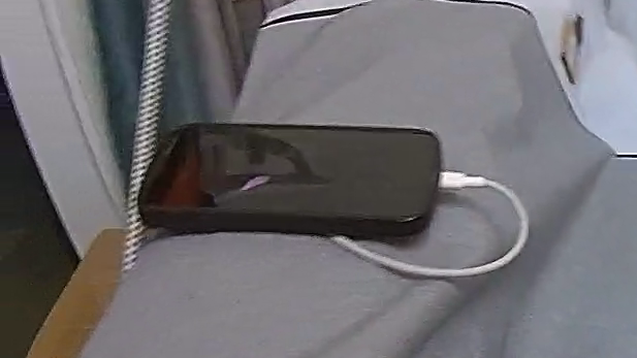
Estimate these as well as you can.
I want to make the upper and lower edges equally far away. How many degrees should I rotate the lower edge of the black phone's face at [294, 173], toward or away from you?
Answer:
turn it 53° away from me
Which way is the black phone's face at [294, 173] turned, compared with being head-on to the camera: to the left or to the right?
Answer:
left
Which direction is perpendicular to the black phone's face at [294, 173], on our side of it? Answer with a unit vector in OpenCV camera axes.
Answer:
(-0.11, -0.79, -0.61)
